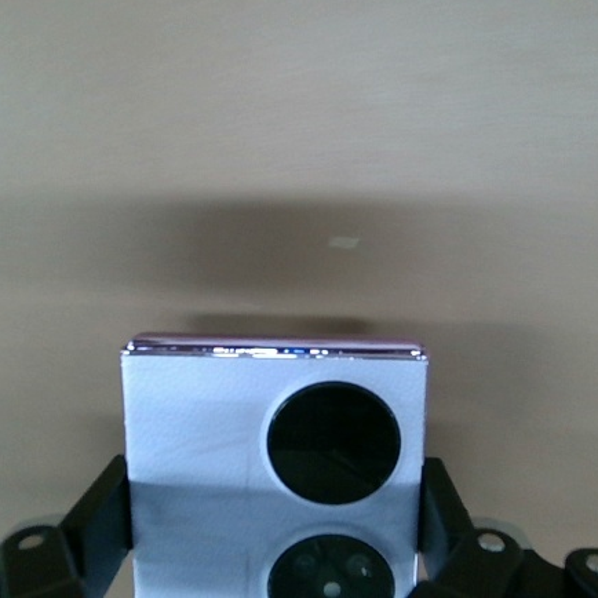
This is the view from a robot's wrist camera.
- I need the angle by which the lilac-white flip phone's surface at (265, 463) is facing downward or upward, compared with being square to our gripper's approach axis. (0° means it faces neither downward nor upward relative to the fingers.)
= Downward by 2 degrees
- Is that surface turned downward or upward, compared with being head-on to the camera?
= Downward
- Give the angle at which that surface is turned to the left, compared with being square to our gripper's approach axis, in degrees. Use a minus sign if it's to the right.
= 2
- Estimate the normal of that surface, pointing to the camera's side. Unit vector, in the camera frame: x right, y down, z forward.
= [-0.06, 0.18, -0.98]
